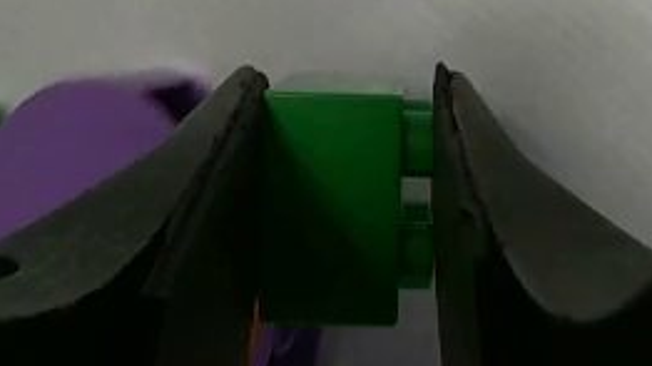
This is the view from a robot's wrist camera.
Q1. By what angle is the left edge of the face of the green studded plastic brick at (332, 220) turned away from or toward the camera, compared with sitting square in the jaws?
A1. 2 degrees away

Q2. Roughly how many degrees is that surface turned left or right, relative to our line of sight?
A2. 5 degrees left

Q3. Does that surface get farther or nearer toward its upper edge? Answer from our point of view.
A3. nearer

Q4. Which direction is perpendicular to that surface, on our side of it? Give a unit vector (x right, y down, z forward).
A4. (-0.10, 0.25, -0.96)

